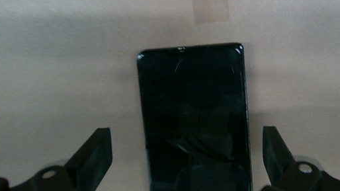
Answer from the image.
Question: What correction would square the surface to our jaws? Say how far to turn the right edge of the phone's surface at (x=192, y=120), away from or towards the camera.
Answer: Turn it 1 degree away from the camera.

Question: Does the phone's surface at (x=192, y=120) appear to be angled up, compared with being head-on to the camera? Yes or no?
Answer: No.

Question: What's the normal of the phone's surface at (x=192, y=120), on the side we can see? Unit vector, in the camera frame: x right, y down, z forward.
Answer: (-0.16, 0.30, -0.94)

